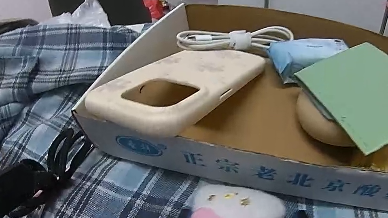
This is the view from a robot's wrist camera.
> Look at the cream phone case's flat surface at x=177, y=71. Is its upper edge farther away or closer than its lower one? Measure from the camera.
farther away
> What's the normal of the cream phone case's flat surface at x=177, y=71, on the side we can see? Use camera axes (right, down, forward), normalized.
x=0.02, y=-0.89, z=-0.45
